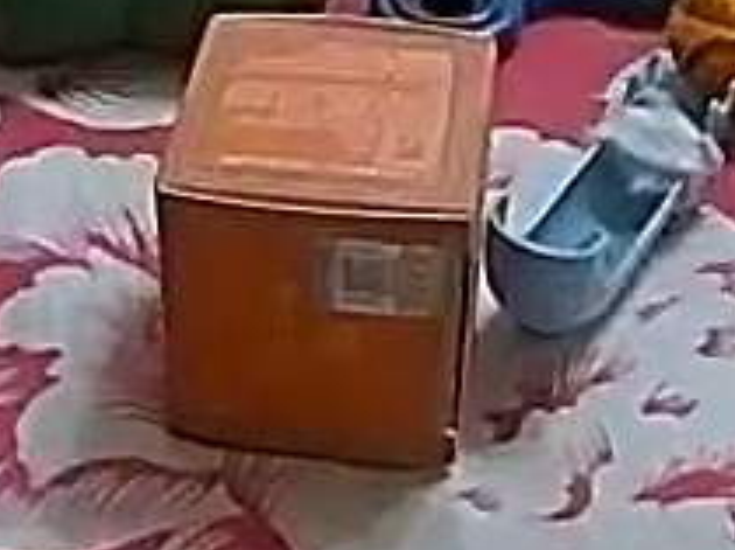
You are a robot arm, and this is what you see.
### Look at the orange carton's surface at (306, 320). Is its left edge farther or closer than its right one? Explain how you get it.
Normal (right, down, forward): x=-0.13, y=0.56, z=-0.82
Result: Farther.

